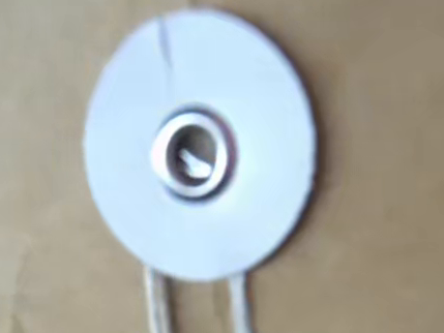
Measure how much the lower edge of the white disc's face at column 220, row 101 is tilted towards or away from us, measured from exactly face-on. Away from us by 3°
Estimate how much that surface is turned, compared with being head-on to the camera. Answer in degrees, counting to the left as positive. 15
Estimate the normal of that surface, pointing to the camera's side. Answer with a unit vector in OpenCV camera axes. (-0.26, 0.13, -0.96)
